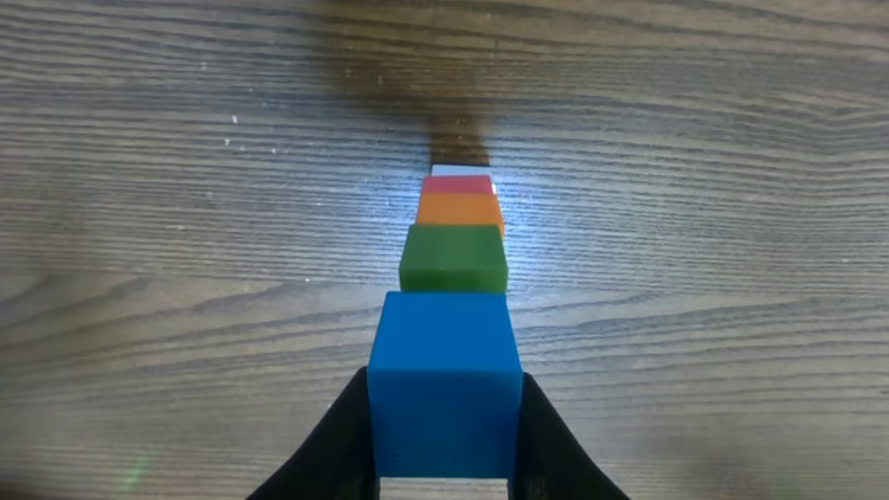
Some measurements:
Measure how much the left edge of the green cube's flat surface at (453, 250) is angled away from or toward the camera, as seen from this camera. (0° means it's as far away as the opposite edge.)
away by 2°

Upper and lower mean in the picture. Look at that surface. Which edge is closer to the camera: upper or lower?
lower

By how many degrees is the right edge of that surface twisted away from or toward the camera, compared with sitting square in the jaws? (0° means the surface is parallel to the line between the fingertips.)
toward by 3°

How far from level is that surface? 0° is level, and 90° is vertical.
83°

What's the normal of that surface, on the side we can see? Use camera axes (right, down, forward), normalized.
[-0.03, -0.85, -0.53]

